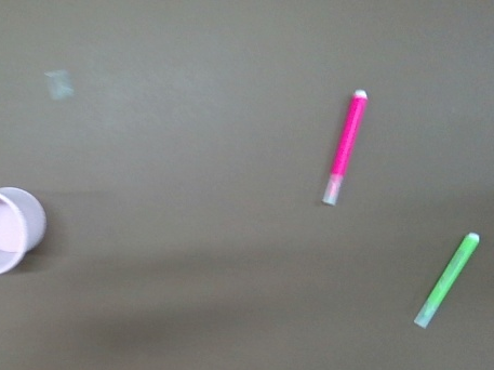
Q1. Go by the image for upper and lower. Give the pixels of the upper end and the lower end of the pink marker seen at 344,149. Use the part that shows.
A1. 362,90 and 328,204

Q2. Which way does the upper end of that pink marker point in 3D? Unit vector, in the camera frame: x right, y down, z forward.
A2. [0.21, -0.97, -0.07]

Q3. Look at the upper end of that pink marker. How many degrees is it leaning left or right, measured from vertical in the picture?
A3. 16° right.

